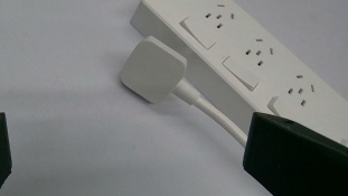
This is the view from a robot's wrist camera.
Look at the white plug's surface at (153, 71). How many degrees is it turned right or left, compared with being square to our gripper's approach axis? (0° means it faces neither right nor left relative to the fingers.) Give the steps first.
Normal (right, down, forward): [-0.09, 0.42, -0.90]
Fingers: [-0.24, -0.24, 0.94]
Result: Left by 19°.
